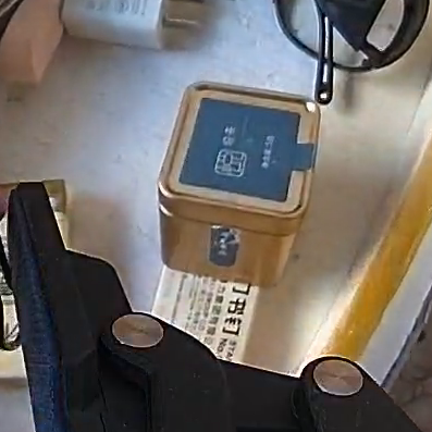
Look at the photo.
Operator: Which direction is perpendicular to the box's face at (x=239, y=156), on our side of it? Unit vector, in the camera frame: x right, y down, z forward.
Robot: [0.05, -0.47, -0.88]
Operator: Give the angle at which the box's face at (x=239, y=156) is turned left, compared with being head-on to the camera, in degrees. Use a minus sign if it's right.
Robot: -5
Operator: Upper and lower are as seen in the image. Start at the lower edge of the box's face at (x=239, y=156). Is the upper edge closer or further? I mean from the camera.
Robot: Further
